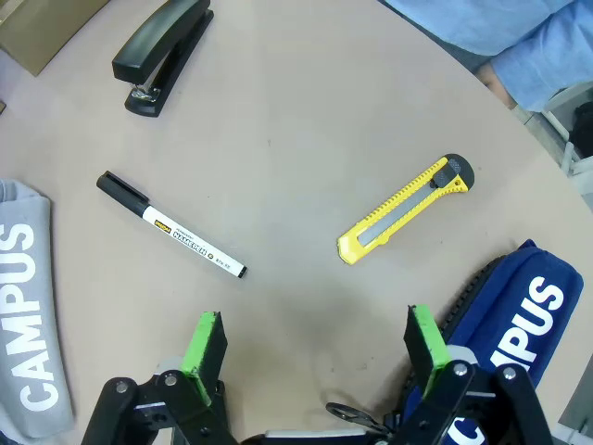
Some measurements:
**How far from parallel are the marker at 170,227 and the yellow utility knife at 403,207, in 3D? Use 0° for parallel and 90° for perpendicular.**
67°

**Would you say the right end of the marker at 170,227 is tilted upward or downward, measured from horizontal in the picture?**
down

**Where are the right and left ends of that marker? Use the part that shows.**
243,274 and 99,176

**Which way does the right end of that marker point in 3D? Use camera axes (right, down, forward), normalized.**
[0.83, 0.54, 0.09]

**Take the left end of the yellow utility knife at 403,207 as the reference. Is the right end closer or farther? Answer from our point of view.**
farther

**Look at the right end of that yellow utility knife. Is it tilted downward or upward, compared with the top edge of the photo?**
up

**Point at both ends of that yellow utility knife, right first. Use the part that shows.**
465,158 and 339,255

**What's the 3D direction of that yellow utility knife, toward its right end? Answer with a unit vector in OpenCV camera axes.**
[0.81, -0.56, 0.14]

